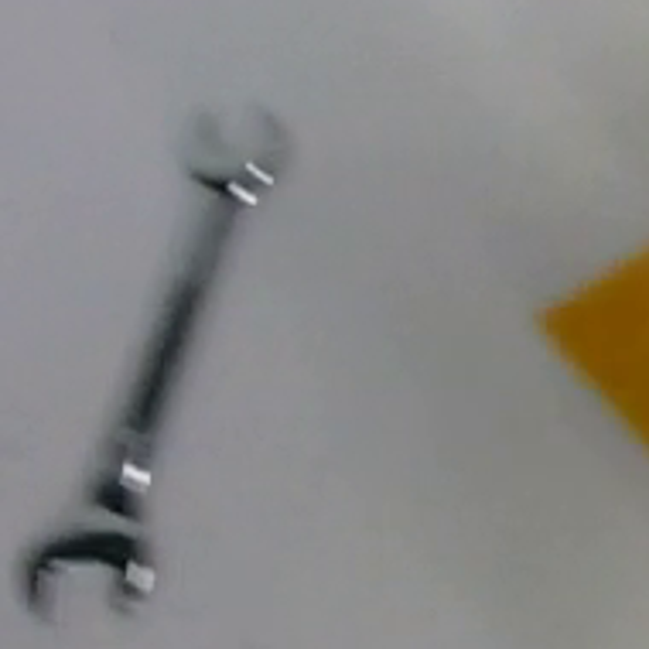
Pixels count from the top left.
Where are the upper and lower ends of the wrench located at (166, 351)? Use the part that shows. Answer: (256, 108) and (68, 613)
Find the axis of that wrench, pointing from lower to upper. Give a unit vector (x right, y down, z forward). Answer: [0.28, -0.96, 0.09]
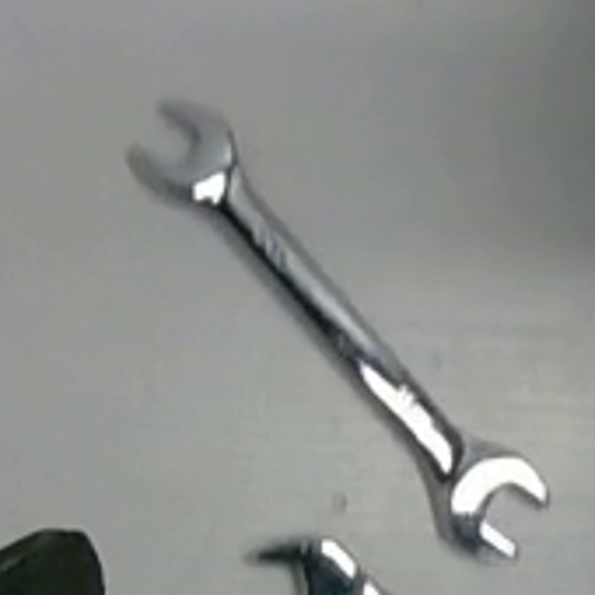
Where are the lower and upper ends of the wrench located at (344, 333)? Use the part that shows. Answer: (527, 545) and (153, 110)
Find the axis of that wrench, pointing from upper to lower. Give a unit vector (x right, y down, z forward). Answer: [0.64, 0.76, -0.09]
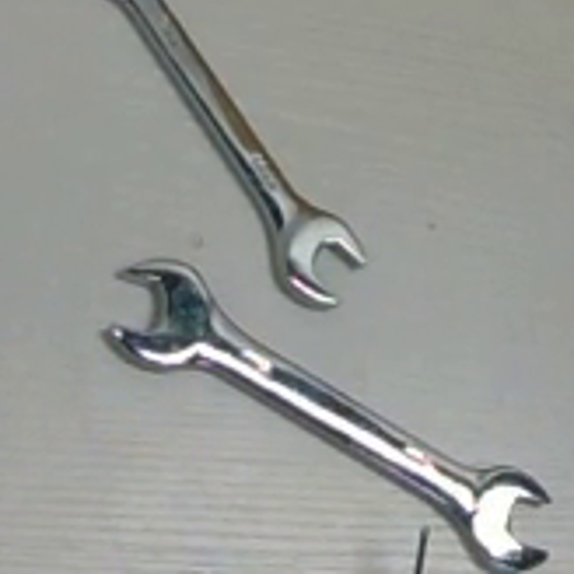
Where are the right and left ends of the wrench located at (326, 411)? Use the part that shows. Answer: (551, 545) and (115, 284)
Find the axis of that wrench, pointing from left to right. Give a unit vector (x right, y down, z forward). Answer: [0.85, 0.49, 0.20]
